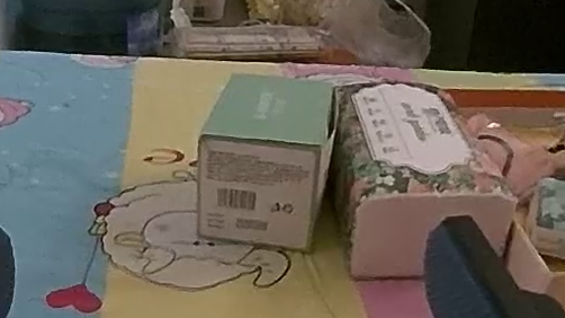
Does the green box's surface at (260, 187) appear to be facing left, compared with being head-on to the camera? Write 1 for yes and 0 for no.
1

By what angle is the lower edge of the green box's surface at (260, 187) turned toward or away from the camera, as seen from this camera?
Away from the camera by 29°

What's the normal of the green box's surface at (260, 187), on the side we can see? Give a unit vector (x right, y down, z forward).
x=-0.15, y=0.44, z=-0.88

